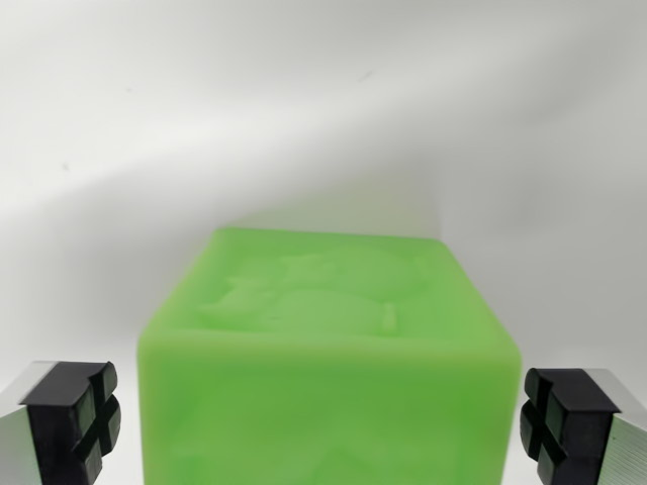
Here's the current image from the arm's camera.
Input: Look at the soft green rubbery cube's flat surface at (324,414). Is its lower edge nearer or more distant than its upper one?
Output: More distant.
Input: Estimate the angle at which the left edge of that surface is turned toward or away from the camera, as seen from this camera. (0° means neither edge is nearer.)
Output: 0 deg.
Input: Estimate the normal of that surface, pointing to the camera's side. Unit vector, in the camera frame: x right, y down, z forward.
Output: (0.00, 0.26, -0.97)
